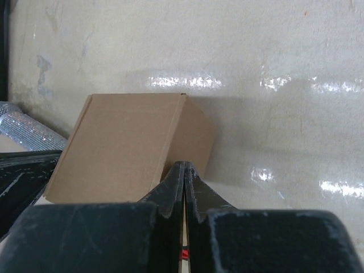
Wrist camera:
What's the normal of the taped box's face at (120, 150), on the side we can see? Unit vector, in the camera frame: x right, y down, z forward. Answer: x=-0.45, y=-0.38, z=-0.81
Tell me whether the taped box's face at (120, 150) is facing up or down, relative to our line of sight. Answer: Up
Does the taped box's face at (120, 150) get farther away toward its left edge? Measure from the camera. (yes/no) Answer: Yes
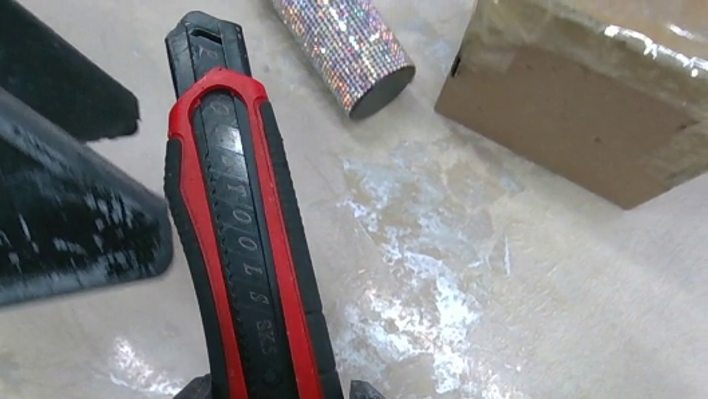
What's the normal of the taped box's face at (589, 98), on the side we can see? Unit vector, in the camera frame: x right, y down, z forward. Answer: x=-0.47, y=0.85, z=-0.24
